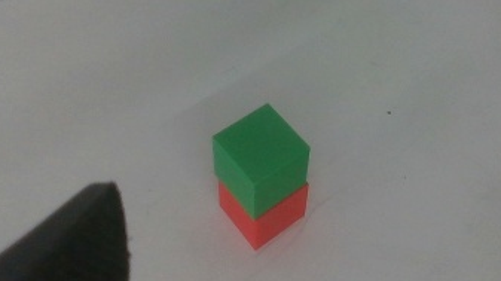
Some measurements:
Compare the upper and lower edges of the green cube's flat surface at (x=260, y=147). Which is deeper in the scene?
the upper edge
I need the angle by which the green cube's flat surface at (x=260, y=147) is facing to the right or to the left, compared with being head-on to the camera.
4° to the right
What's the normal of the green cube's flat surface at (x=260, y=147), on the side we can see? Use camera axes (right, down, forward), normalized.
[0.04, -0.49, -0.87]
